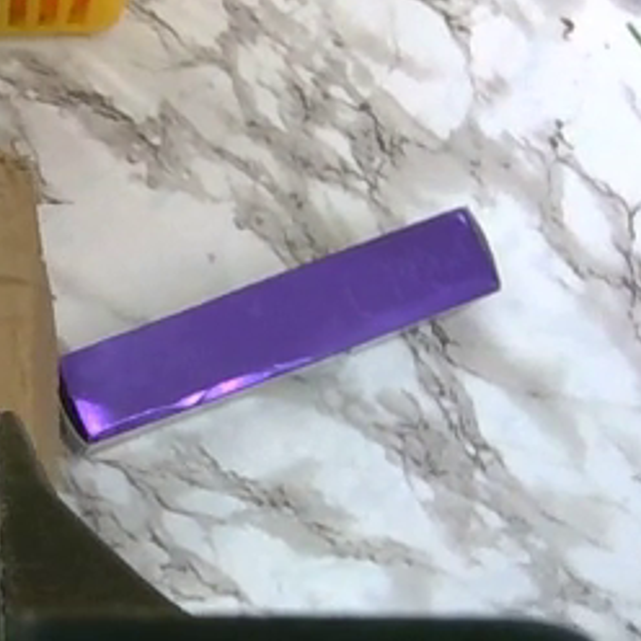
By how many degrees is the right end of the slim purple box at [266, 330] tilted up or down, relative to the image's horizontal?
Up by 21 deg.
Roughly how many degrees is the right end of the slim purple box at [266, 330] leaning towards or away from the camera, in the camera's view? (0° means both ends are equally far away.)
Away by 17 deg.
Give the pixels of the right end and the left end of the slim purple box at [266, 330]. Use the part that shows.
[488, 246] and [64, 406]
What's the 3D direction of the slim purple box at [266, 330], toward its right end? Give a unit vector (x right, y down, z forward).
[0.88, -0.35, 0.32]
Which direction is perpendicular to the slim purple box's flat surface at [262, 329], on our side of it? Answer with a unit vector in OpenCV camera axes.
[0.24, -0.24, -0.94]
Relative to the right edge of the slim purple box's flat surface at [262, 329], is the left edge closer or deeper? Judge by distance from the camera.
Closer.
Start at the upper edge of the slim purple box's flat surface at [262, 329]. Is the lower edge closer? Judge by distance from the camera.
Yes.
